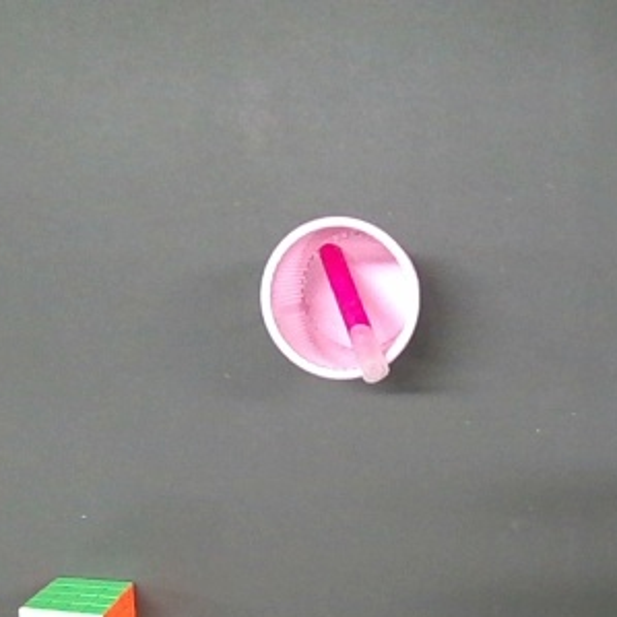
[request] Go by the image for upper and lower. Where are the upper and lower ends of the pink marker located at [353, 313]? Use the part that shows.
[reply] [327, 243] and [379, 380]
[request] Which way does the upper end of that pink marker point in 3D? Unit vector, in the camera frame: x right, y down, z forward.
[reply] (-0.29, -0.83, 0.47)
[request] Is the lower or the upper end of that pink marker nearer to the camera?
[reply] The lower end.
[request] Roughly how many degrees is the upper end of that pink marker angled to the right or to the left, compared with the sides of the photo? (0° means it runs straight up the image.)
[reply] 21° to the left.
